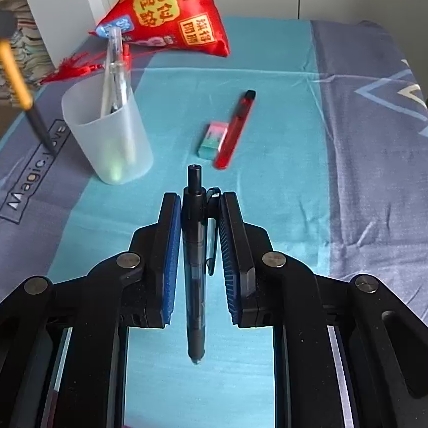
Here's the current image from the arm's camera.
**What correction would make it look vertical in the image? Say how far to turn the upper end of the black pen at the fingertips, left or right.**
0°

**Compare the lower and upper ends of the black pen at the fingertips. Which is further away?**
lower

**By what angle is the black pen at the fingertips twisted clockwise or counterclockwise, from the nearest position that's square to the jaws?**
0°

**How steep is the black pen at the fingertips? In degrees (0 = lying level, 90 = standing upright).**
41°

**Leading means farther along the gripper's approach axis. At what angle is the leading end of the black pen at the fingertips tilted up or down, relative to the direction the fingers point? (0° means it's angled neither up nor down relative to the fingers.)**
up by 72°

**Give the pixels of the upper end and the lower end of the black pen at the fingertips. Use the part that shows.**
194,164 and 196,363

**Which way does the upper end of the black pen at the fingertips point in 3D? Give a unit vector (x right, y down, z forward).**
(0.00, -0.97, -0.24)

